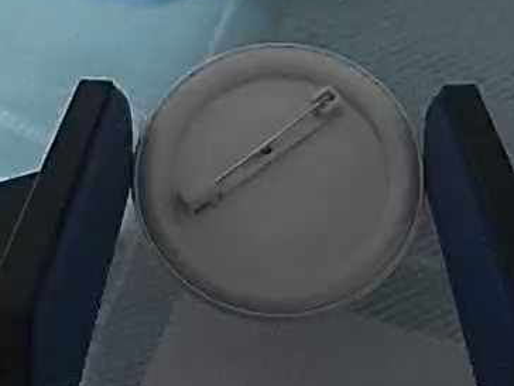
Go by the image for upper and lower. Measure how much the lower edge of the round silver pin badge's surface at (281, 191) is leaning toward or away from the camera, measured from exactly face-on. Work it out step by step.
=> Normal (right, down, forward): x=-0.17, y=-0.03, z=-0.98
Result: 2° toward the camera
